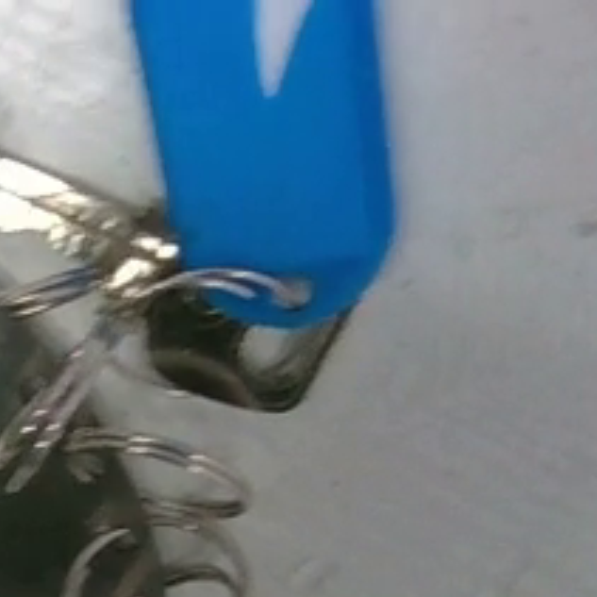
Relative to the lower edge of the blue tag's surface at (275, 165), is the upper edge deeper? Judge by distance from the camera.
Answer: No.
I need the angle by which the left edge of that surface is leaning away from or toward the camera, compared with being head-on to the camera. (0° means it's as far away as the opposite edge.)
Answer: 5 degrees away.
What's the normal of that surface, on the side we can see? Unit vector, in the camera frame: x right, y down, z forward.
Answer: x=-0.07, y=0.39, z=-0.92
